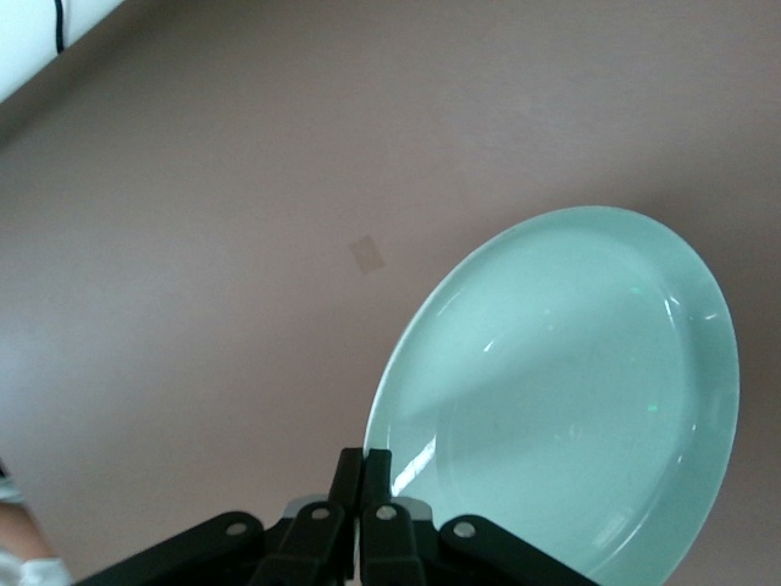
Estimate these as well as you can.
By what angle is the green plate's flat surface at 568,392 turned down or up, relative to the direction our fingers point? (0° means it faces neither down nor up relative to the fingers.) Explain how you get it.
Normal (right, down, forward): [0.15, 0.20, -0.97]
Fingers: [0.01, -0.08, 1.00]
Result: 7° down.
